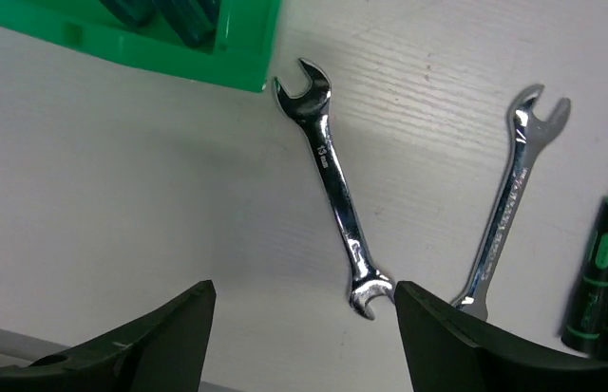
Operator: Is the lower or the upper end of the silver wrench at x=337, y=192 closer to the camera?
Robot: The upper end
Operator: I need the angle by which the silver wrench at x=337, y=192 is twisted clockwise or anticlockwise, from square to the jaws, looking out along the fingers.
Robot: 21 deg anticlockwise
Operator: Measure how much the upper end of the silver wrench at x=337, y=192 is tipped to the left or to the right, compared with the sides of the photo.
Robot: 18 deg to the left
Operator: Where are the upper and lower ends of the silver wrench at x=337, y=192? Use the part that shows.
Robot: x=294, y=61 and x=379, y=317
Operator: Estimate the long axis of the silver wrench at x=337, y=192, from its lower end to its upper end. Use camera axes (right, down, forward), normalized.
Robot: [-0.33, -0.91, -0.24]
